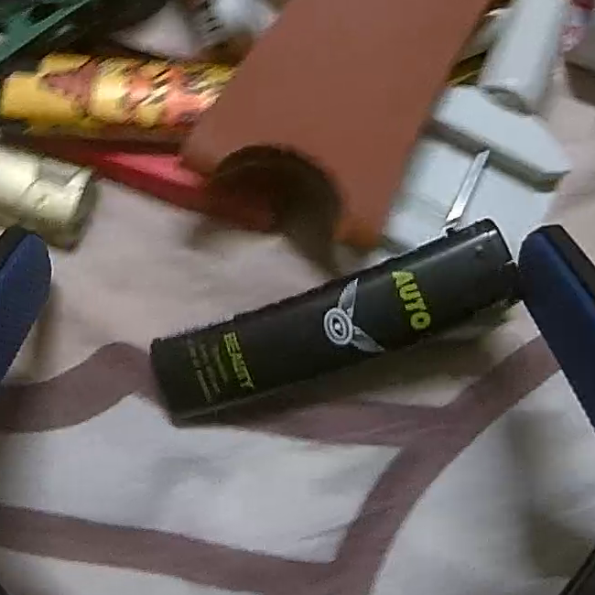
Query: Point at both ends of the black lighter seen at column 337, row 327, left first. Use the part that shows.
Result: column 158, row 384 and column 509, row 251
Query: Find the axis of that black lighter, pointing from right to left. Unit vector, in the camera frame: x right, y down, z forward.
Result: x=-0.93, y=0.35, z=0.10
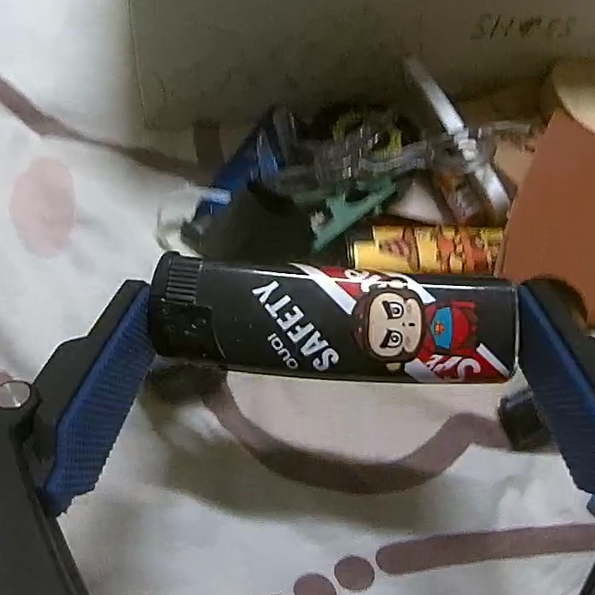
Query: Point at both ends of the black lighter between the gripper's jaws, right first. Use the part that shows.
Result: column 518, row 332 and column 149, row 305
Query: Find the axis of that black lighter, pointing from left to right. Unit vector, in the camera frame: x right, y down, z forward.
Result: x=0.99, y=0.08, z=-0.07
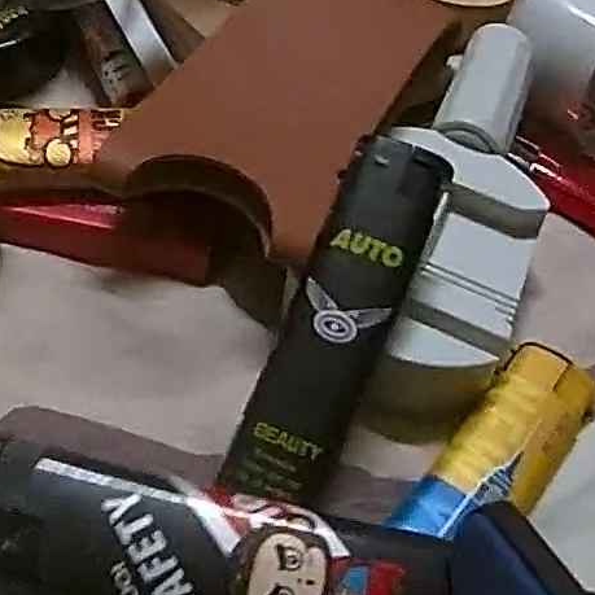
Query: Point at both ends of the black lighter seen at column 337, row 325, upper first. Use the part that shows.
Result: column 409, row 143 and column 257, row 504
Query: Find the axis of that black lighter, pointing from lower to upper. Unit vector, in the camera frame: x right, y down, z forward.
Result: x=0.39, y=-0.88, z=0.27
